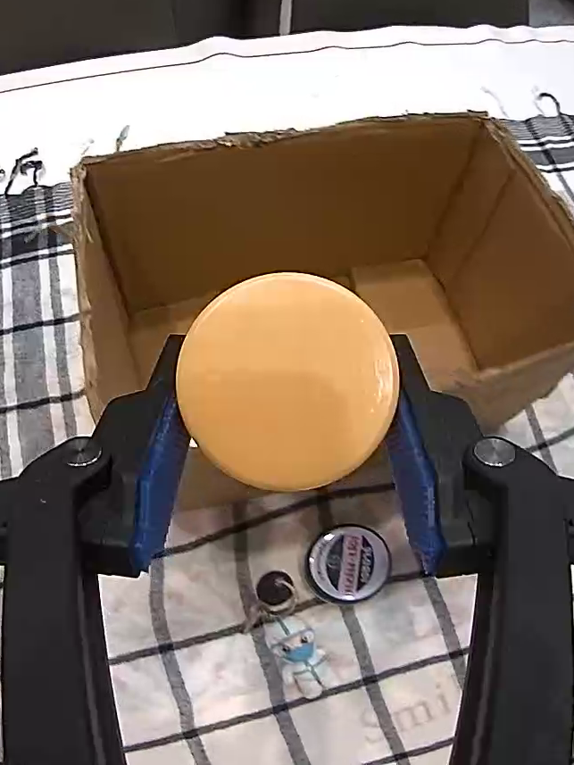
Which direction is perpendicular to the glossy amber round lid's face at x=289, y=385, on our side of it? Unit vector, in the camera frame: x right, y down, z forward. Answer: [0.15, 0.07, -0.99]
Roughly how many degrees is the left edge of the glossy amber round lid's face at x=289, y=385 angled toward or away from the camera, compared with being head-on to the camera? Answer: toward by 9°
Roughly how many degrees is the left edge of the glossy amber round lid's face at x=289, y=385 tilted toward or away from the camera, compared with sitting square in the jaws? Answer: toward by 8°
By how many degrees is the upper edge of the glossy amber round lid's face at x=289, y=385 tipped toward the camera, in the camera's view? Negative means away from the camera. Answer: 4
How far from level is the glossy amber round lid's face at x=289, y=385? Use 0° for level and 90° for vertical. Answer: 26°
